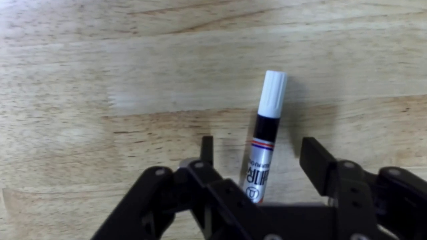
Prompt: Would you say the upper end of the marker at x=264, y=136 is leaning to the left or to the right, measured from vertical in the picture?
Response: right

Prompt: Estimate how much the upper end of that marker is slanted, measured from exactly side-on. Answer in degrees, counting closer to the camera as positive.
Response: 16

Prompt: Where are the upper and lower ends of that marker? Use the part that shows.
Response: x=277, y=71 and x=252, y=202

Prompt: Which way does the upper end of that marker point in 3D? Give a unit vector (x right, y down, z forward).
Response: (0.13, -0.96, -0.23)

